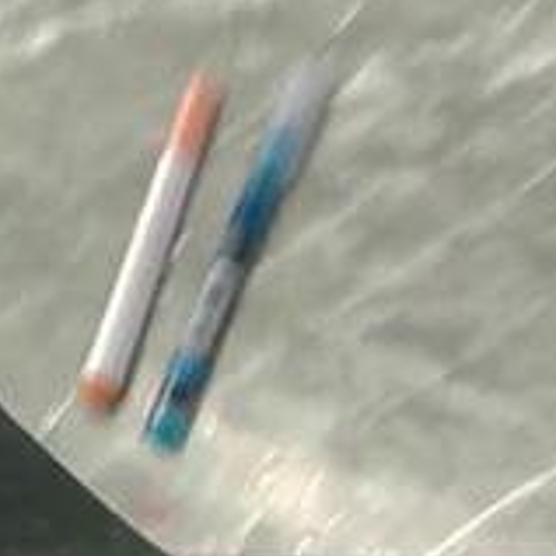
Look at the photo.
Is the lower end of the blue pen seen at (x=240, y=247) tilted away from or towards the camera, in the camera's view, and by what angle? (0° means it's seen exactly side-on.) 24 degrees towards.
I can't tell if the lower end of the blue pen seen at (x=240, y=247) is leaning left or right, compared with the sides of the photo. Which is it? Left.
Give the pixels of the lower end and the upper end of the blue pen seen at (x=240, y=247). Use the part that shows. (x=156, y=444) and (x=324, y=48)
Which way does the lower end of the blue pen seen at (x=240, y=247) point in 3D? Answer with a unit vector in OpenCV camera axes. [-0.35, 0.85, -0.39]
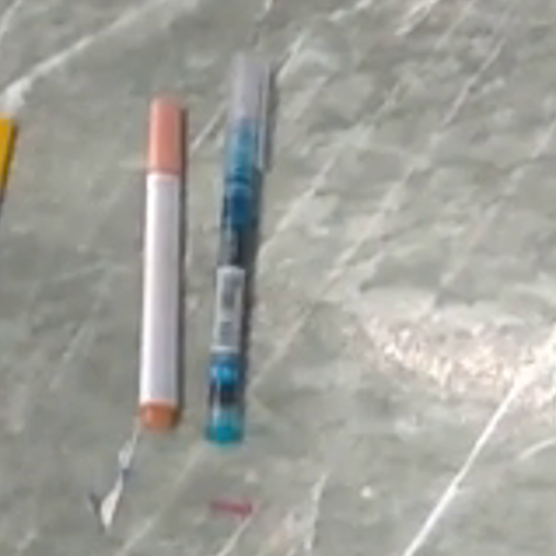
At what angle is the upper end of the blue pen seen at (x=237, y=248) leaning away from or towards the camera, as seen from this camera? 18 degrees away.
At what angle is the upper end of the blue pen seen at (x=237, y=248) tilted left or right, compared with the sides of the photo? 5 degrees right.
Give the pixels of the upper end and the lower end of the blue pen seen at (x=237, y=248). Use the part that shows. (x=252, y=57) and (x=221, y=442)
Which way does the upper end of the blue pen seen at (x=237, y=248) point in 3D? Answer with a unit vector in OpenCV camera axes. [0.07, -0.96, 0.28]
